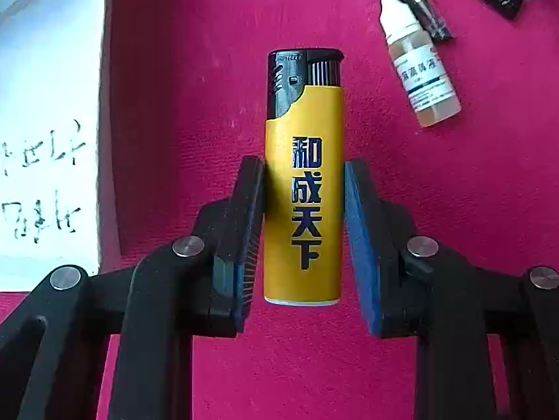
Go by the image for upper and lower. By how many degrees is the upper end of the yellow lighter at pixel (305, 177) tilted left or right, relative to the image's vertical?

Right by 2°.

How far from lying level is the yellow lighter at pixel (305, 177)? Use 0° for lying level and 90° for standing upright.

1°.

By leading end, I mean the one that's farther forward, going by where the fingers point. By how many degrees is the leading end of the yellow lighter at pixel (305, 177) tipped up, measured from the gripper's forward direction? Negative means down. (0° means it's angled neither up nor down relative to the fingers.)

60

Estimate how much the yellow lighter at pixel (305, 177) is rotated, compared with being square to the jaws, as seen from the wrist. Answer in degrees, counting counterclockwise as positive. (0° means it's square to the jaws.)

-3

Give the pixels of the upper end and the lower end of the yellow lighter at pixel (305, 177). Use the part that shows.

(310, 48) and (299, 305)

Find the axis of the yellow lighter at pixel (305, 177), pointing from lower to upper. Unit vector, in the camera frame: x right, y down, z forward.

(0.05, -1.00, -0.07)

